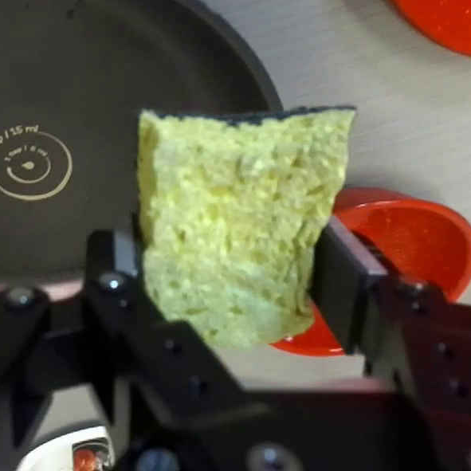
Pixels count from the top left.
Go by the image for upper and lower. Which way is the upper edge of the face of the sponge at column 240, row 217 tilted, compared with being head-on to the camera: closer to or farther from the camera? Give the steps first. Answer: Normal (right, down, forward): [0.26, 0.42, -0.87]
Result: closer
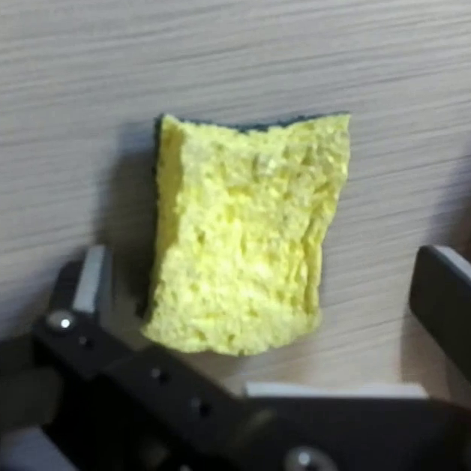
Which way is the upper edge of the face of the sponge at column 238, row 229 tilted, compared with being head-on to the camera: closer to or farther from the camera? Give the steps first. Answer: Normal (right, down, forward): [0.38, 0.25, -0.89]
Result: closer
